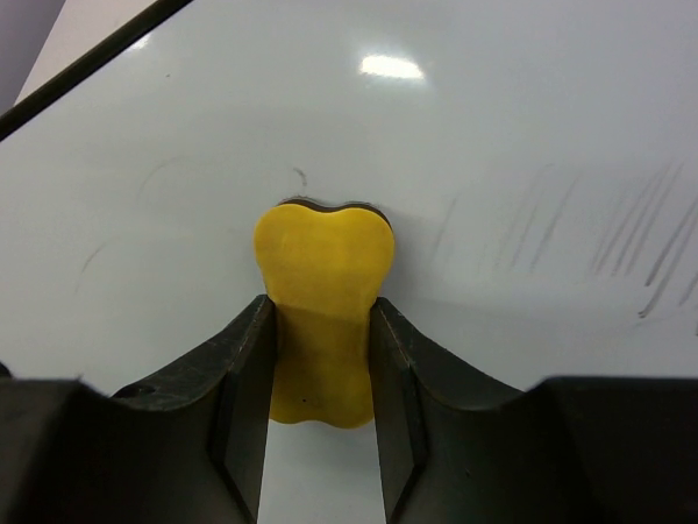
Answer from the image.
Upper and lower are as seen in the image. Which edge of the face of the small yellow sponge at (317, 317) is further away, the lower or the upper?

lower

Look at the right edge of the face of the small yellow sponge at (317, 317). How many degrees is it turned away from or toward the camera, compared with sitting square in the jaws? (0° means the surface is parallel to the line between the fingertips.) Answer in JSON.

{"direction": "toward", "degrees": 5}

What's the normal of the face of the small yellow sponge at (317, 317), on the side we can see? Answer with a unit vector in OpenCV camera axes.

x=-0.04, y=0.23, z=-0.97

